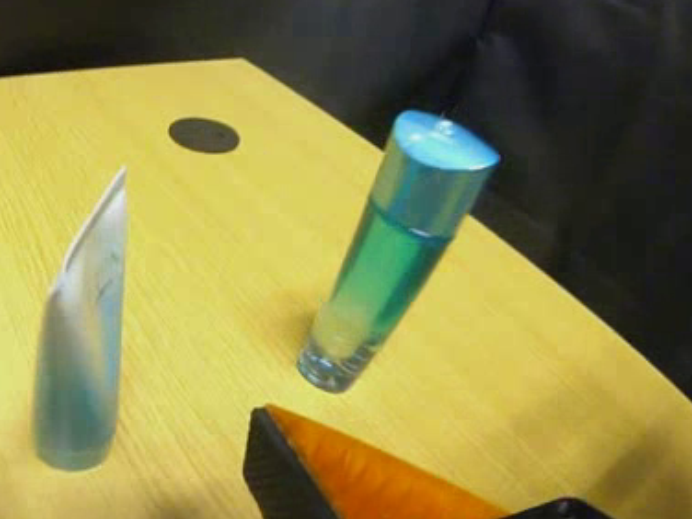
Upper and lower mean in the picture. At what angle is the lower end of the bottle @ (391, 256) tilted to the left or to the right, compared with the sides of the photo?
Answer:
27° left
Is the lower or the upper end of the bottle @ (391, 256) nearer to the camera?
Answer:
Upper
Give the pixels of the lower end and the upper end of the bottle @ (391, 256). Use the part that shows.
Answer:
(317, 386) and (451, 121)
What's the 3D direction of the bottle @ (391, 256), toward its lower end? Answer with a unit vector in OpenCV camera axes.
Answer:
x=-0.28, y=0.71, z=0.64
